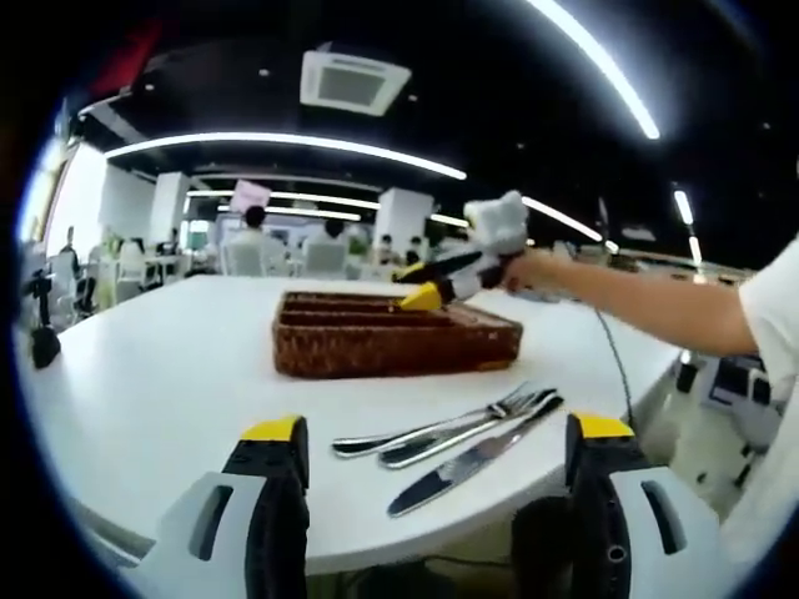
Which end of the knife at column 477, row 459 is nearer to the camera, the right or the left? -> left
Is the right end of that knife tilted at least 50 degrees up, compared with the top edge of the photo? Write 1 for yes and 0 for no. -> 0
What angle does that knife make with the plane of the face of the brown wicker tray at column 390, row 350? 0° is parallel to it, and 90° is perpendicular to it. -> 13 degrees
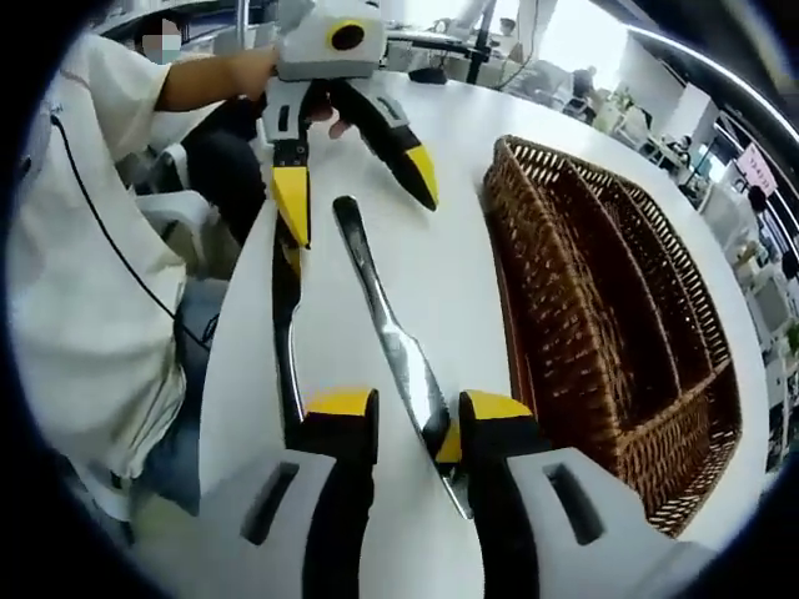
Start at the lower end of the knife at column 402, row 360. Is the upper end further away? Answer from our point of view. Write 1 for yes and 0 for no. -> 1
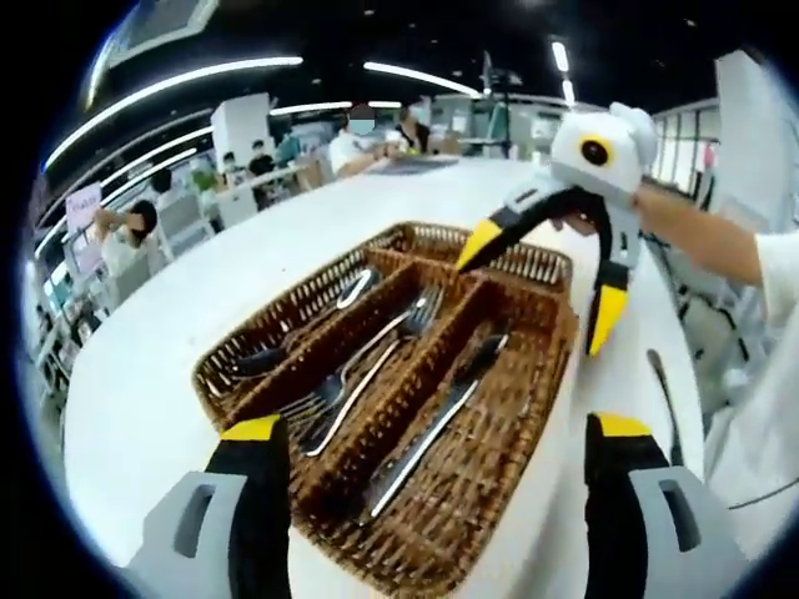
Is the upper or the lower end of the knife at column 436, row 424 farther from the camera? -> upper
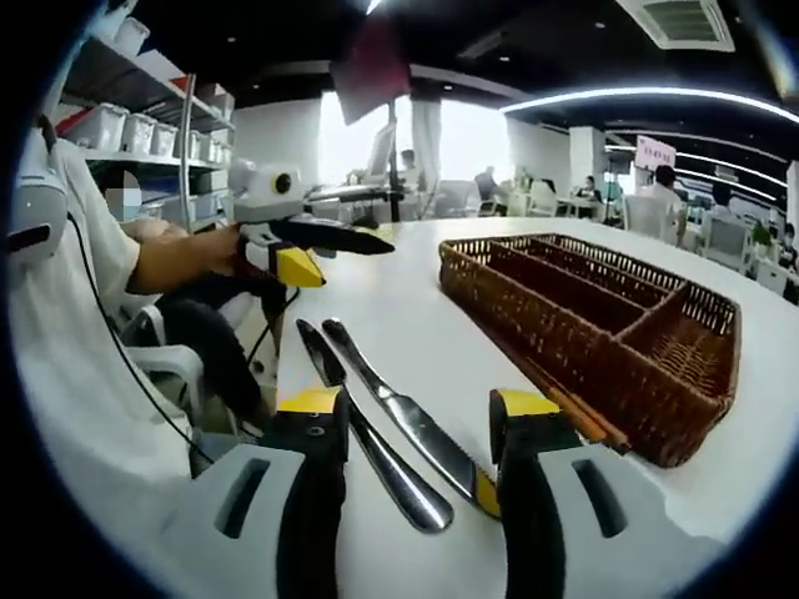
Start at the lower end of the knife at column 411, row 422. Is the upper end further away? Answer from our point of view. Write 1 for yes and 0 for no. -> 1
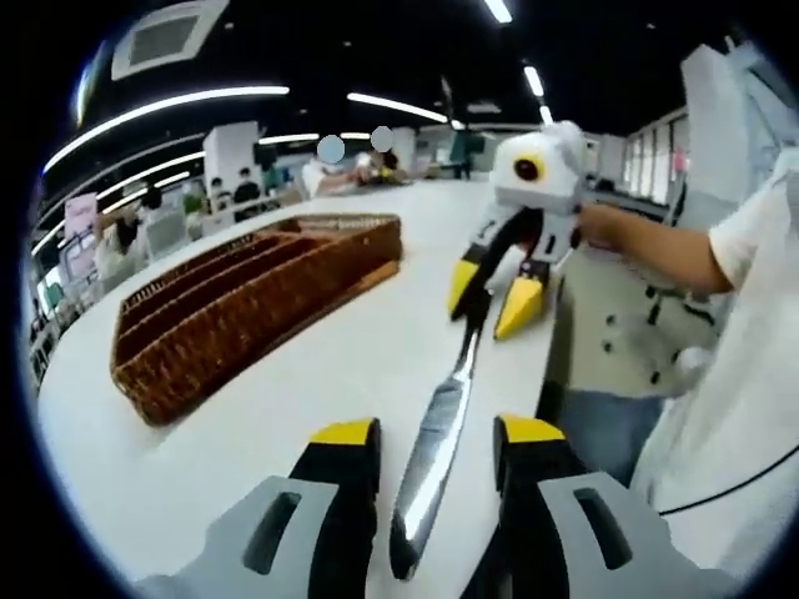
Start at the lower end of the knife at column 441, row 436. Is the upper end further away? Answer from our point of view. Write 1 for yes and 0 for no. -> 1
